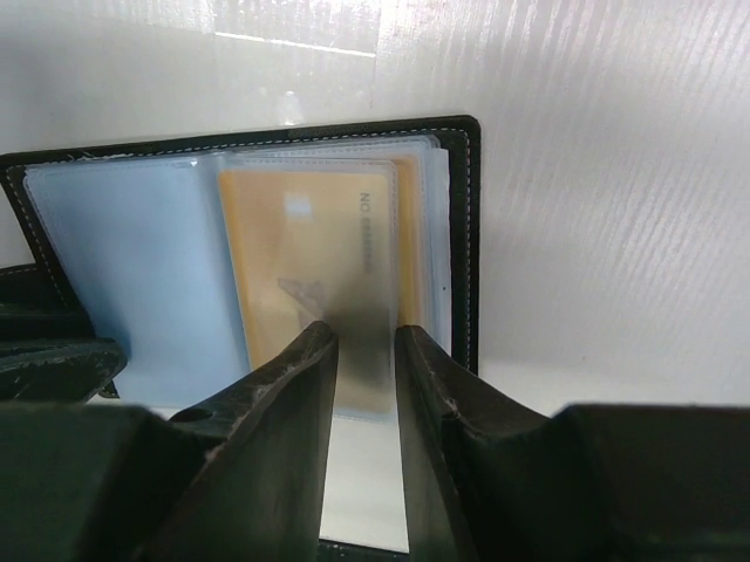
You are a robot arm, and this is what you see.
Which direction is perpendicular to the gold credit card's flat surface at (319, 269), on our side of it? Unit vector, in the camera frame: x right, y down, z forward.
x=-0.09, y=0.41, z=-0.91

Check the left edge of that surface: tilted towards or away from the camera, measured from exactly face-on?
Away from the camera

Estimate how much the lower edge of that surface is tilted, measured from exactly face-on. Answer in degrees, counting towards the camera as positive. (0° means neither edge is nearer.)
-23

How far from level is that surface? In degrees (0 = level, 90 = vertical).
2°

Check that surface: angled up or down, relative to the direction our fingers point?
Up

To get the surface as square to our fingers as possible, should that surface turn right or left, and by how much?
Turn it 6° right

